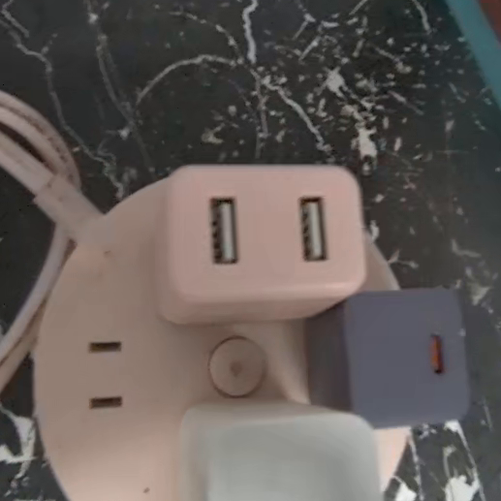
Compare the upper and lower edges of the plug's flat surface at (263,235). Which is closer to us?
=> lower
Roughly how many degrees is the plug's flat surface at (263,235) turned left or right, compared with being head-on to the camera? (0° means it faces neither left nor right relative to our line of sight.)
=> right by 11°
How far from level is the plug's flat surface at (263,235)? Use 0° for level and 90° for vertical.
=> 3°
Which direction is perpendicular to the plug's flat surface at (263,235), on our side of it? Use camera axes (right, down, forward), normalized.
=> [0.16, -0.22, -0.96]
